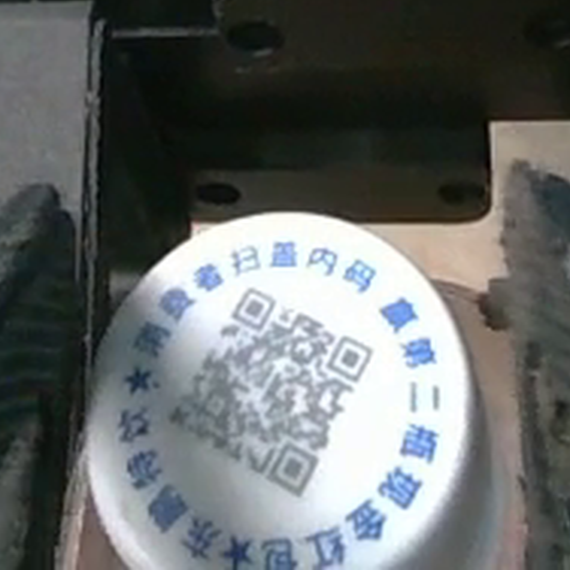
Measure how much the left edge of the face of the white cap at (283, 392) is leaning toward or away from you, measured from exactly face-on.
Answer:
8° away.
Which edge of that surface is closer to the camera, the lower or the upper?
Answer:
Lower.
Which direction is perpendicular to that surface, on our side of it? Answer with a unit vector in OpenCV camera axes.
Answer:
x=-0.13, y=-0.38, z=-0.92
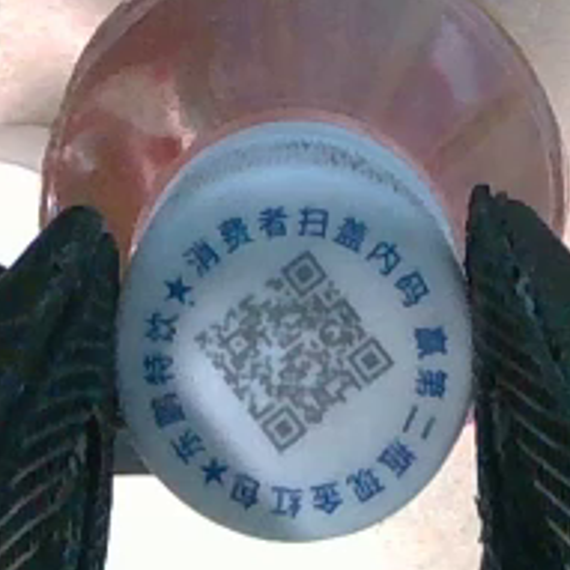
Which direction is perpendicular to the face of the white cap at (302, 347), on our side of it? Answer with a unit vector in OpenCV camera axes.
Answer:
x=-0.04, y=0.26, z=-0.96
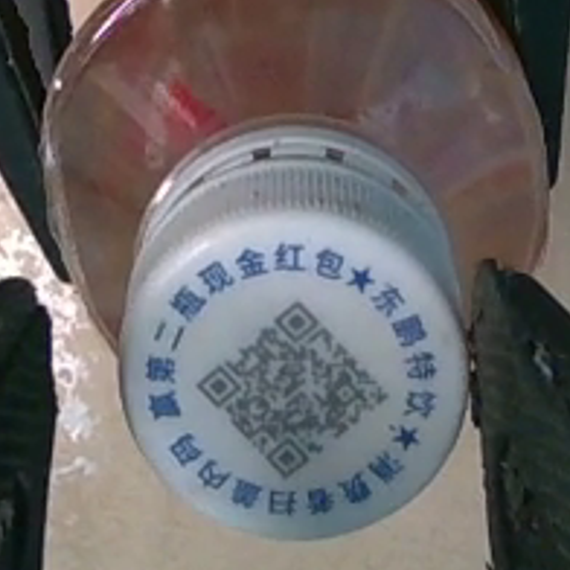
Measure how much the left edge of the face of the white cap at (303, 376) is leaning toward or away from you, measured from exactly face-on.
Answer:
1° toward.
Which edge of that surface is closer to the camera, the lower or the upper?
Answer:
Upper.
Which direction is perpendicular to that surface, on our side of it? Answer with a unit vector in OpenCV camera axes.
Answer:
x=0.00, y=0.42, z=-0.91
